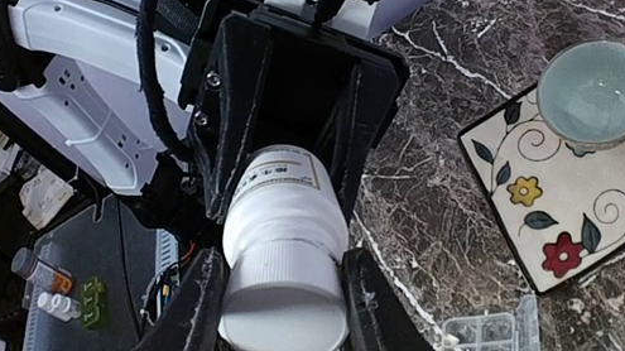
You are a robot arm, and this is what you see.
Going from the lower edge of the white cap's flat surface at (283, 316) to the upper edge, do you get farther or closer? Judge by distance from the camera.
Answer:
closer
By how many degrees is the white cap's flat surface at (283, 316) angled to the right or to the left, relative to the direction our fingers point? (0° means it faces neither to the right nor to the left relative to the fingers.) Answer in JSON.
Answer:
{"direction": "left", "degrees": 2}
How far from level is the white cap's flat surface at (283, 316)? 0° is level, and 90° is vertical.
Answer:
69°
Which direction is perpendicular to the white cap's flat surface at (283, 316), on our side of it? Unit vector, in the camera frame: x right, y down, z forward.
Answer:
x=0.03, y=0.48, z=-0.88
